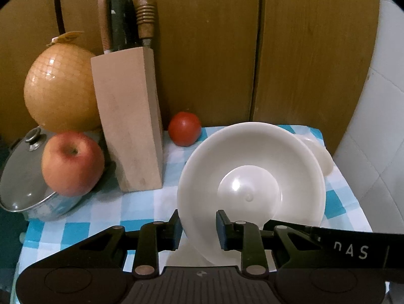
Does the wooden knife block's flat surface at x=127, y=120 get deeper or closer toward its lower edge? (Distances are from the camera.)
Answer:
Deeper
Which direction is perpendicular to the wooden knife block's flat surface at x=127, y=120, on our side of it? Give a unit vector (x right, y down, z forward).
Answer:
(0.16, 0.48, -0.86)
